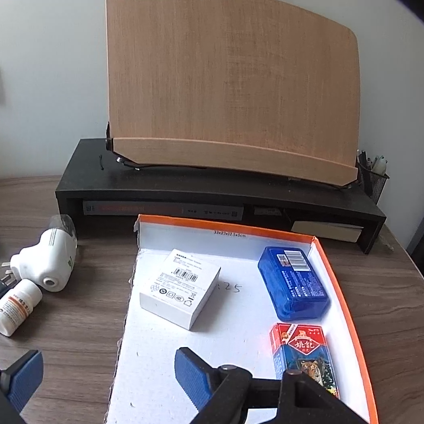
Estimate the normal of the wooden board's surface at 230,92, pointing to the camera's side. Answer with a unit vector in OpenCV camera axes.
[0.21, 0.30, -0.93]
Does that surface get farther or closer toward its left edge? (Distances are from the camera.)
Closer
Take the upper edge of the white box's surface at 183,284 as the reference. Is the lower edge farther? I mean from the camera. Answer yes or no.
No
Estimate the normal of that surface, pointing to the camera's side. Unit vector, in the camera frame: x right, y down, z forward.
[0.14, -0.84, -0.53]
